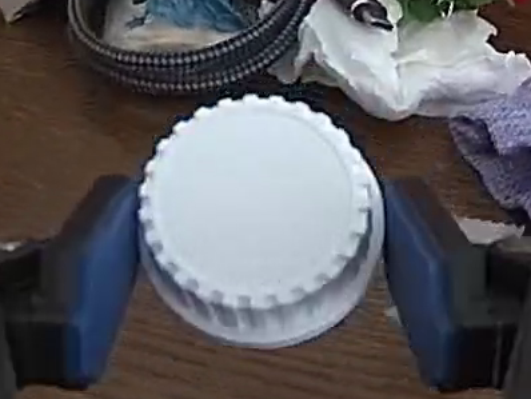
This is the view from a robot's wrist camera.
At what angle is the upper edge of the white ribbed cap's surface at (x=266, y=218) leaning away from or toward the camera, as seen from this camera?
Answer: away from the camera by 25°
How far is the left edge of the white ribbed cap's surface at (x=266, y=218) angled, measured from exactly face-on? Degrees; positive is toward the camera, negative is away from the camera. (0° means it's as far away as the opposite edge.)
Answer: -3
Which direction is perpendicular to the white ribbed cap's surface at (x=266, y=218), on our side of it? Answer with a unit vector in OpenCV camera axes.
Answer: [-0.05, -0.44, -0.89]
